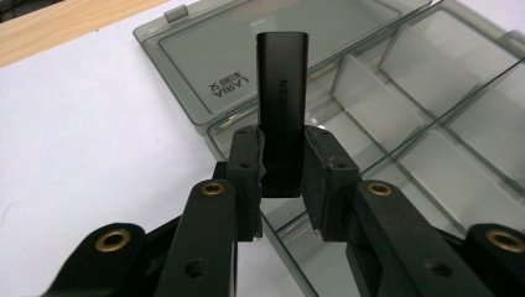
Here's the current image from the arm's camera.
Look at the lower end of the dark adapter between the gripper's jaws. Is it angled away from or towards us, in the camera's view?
away

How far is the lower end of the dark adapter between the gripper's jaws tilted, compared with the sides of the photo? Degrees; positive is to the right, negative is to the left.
0

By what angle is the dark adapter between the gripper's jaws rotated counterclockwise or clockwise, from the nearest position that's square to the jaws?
2° CCW

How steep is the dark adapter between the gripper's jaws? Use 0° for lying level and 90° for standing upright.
46°

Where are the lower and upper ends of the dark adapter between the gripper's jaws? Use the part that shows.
[283, 197] and [282, 32]

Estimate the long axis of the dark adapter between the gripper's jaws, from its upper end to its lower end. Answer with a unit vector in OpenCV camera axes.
x=0.03, y=0.95, z=0.32

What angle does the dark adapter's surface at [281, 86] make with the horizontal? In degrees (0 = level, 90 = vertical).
48°

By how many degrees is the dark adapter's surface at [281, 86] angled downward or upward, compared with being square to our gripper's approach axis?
2° down

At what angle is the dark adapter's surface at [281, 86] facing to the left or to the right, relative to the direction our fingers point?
0°

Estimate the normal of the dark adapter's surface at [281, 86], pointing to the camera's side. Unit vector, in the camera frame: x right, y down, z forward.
x=-0.01, y=0.35, z=-0.94

